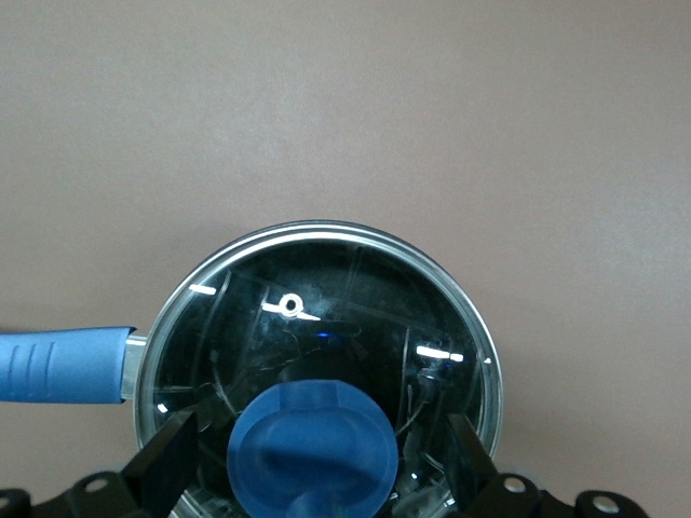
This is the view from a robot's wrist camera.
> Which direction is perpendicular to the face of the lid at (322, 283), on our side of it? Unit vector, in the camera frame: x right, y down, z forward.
(0.01, 0.05, -1.00)
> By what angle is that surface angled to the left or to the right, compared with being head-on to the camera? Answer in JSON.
{"direction": "left", "degrees": 3}
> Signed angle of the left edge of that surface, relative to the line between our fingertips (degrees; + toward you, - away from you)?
1
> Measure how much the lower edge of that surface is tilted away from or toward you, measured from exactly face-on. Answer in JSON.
{"direction": "away", "degrees": 6}
